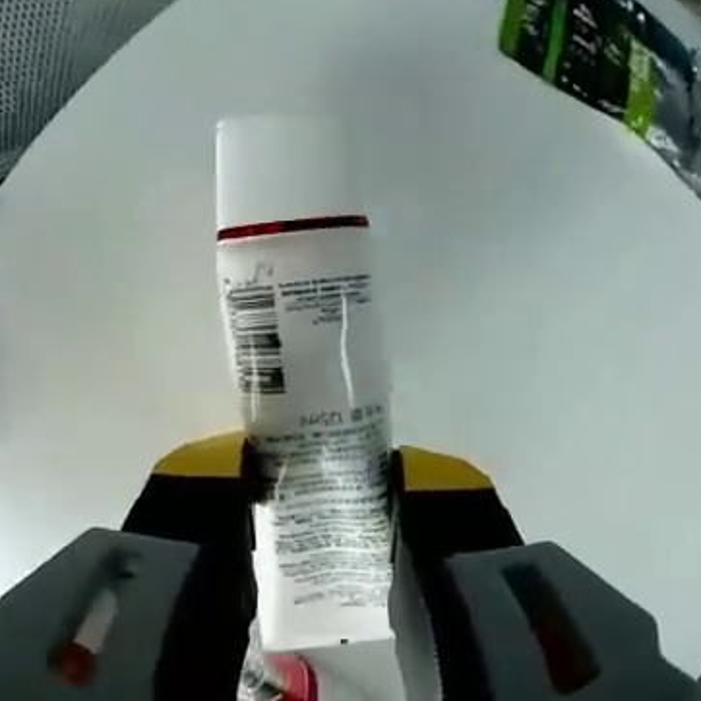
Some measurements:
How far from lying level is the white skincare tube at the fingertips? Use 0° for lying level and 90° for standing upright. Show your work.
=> Ends: upper [287, 113]; lower [338, 646]
Axis, lower to upper (right, down, forward): [-0.10, -0.99, -0.02]
Up: [0.13, 0.16, -0.98]
Result: 9°
